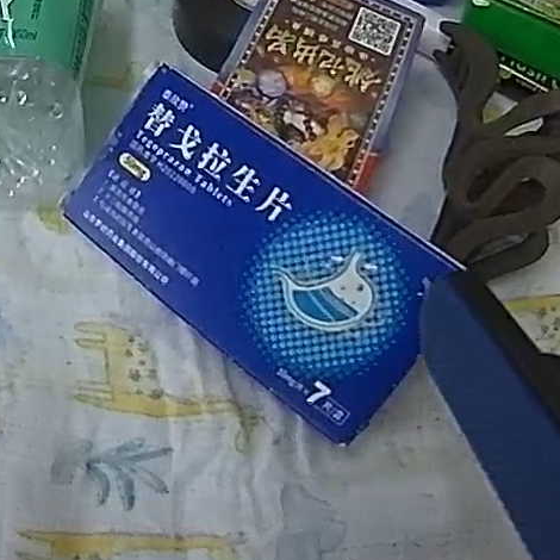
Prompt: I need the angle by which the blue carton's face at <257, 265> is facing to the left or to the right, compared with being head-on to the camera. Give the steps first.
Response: Normal (right, down, forward): [-0.26, 0.03, -0.97]
Result: left by 17°

